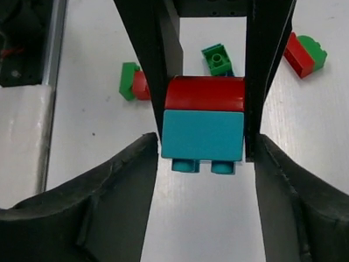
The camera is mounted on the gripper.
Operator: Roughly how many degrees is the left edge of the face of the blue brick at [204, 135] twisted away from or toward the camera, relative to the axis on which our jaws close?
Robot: Away by 4 deg
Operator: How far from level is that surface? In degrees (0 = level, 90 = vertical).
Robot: 4 deg
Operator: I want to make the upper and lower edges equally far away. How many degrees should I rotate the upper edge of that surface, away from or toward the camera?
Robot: Turn it toward the camera by 13 deg
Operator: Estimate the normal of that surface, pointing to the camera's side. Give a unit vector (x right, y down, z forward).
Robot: [-0.20, -0.24, -0.95]
